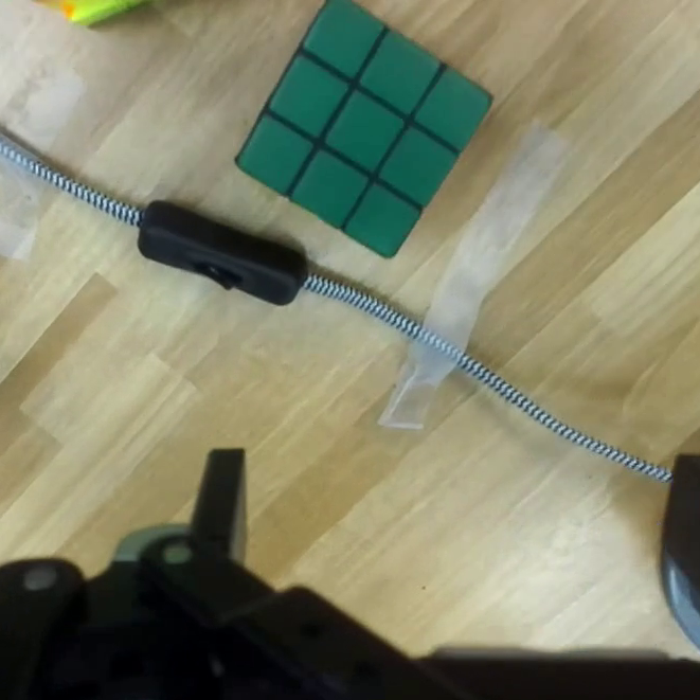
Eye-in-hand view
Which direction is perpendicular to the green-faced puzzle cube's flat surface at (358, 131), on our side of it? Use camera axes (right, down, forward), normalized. [0.08, 0.31, -0.95]
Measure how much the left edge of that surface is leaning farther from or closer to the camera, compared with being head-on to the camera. 5° closer to the camera
